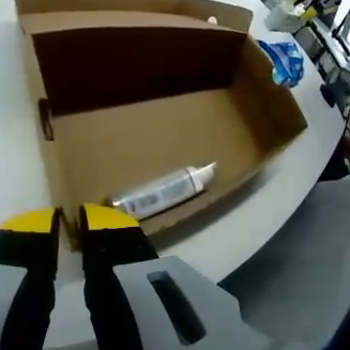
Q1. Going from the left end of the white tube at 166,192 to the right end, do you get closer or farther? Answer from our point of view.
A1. Farther

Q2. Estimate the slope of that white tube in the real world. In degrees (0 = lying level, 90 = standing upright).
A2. 1 deg

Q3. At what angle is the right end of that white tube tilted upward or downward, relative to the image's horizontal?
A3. 22 deg up

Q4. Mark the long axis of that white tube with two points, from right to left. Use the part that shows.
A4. 217,168 and 112,212

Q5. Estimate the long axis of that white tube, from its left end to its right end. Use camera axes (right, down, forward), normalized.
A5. x=0.77, y=-0.28, z=0.58

